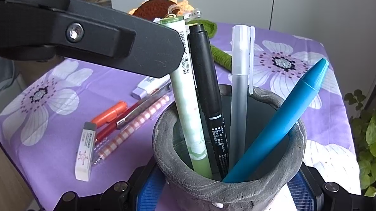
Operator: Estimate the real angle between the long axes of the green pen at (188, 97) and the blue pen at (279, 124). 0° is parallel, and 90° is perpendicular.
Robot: 32°.
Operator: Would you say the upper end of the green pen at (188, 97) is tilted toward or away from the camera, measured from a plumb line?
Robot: Away.
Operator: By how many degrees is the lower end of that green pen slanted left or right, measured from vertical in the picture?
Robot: 7° right.
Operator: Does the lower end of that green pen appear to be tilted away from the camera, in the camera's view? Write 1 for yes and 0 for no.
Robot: 1
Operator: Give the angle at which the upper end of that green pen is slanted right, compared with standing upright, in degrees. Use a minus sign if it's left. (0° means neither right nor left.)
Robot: -3
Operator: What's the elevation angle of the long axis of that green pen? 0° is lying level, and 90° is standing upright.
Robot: 74°.
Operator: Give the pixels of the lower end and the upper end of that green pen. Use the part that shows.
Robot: (200, 180) and (180, 12)
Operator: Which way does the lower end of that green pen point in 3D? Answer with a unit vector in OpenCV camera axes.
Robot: (0.12, 0.91, 0.40)
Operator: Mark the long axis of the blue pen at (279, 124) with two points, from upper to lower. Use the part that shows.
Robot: (325, 59) and (228, 186)
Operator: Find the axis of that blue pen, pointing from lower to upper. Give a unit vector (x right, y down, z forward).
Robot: (0.41, -0.78, -0.46)
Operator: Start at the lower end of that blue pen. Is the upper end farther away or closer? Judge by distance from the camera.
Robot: Closer.
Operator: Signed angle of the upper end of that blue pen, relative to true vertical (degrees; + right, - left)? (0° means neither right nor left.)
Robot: 20
